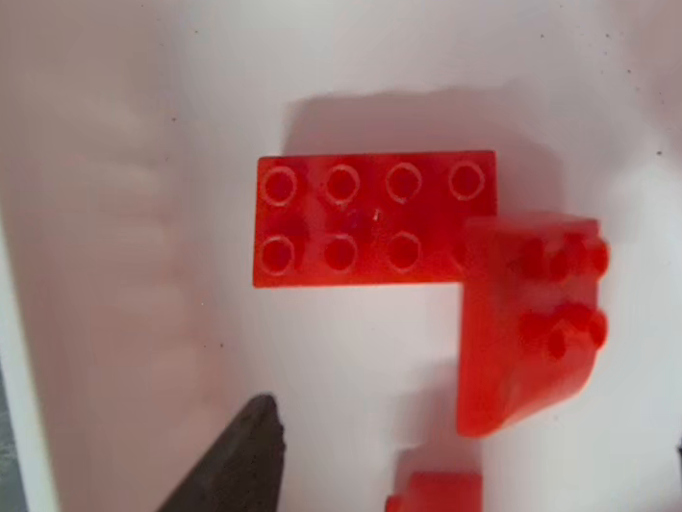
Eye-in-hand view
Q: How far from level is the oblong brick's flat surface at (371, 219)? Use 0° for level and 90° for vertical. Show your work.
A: Normal (right, down, forward): (-0.18, 0.05, -0.98)
Up: (-0.21, 0.01, -0.98)
Result: 2 deg
